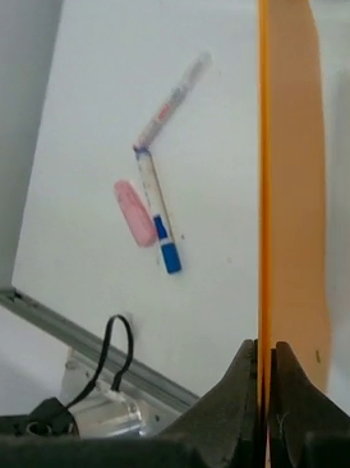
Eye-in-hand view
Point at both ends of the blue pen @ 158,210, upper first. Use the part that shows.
140,146 and 175,272
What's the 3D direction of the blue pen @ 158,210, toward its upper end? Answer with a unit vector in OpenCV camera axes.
[-0.26, -0.91, 0.31]
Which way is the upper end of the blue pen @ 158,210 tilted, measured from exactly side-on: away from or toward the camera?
away
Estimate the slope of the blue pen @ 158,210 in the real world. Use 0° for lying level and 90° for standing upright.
0°
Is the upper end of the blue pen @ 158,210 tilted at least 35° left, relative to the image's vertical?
no
